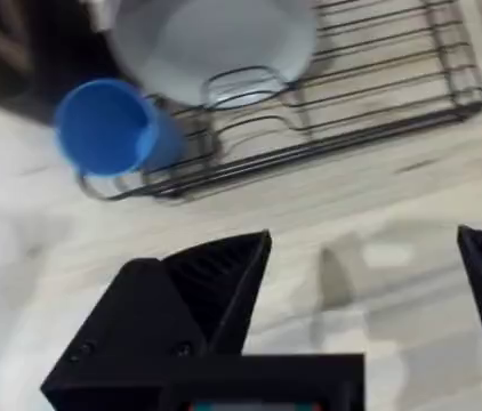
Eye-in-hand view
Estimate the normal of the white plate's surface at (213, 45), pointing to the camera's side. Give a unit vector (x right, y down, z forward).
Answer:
x=0.12, y=0.85, z=-0.51
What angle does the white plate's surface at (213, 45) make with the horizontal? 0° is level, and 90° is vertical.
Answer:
71 deg
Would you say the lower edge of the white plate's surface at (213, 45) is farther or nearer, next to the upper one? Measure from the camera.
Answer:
farther
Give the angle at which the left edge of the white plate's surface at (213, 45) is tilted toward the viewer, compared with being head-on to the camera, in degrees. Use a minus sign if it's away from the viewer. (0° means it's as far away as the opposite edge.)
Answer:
4
